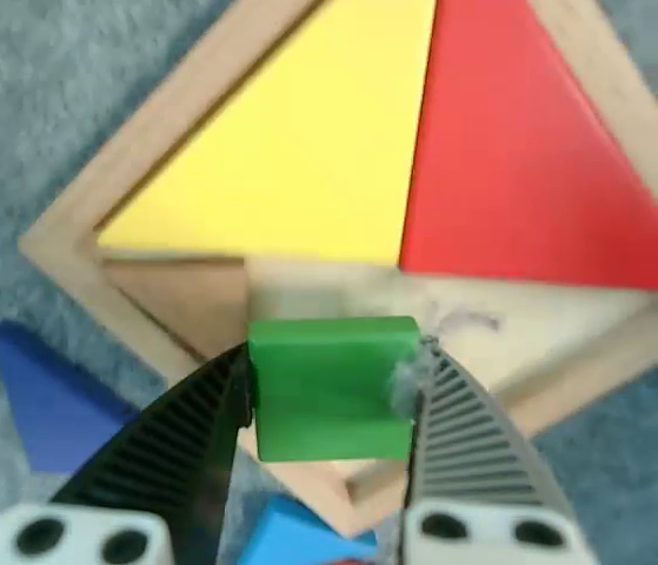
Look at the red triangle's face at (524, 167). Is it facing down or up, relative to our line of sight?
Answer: down
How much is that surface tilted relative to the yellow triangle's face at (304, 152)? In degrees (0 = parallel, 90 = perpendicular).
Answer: 0 degrees
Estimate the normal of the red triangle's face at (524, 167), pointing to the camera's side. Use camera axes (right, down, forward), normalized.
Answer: [0.02, 0.38, -0.92]
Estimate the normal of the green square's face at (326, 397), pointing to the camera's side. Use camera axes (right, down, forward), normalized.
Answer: [0.06, 0.46, -0.89]
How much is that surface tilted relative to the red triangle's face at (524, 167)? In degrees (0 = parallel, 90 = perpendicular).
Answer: 5 degrees
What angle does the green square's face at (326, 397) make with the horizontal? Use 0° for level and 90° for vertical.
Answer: 4 degrees
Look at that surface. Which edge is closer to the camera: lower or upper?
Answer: upper
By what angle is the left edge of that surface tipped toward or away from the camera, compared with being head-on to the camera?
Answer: toward by 3 degrees
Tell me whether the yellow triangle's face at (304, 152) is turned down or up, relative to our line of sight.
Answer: down
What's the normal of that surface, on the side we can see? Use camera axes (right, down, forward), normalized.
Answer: [0.02, 0.38, -0.92]
